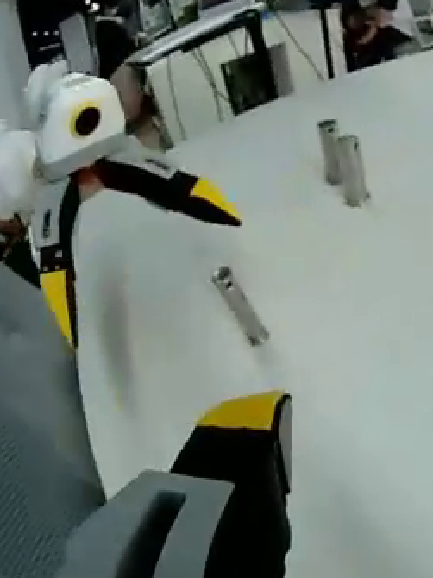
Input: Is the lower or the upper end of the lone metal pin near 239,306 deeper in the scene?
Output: Lower
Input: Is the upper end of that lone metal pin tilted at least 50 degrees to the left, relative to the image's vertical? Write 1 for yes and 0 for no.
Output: 0
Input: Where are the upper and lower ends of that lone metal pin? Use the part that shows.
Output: 217,268 and 262,343
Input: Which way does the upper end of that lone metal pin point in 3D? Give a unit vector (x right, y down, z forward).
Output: [-0.42, -0.67, -0.61]
